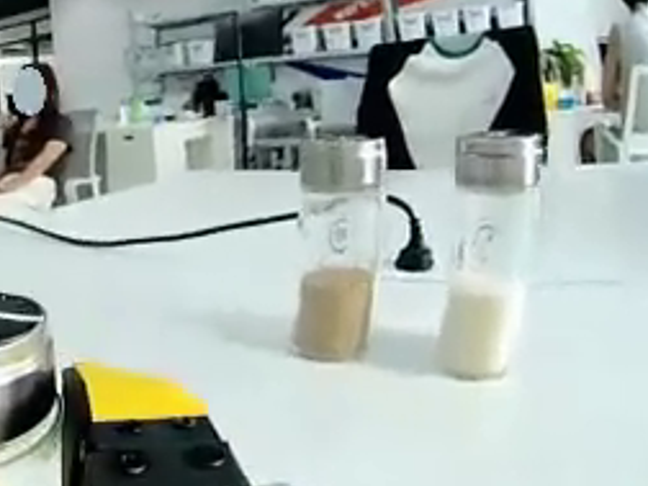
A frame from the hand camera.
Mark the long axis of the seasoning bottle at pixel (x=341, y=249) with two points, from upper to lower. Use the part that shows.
(x=343, y=138) and (x=329, y=359)

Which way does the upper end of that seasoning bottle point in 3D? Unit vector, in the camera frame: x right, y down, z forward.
[0.03, -0.98, -0.21]

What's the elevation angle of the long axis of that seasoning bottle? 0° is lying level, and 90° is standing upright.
88 degrees

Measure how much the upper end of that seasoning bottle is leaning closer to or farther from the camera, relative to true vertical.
2 degrees farther from the camera

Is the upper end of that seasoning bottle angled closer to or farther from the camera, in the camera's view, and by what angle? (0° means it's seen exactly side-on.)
13 degrees closer to the camera

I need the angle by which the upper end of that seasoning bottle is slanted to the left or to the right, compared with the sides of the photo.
4 degrees to the right

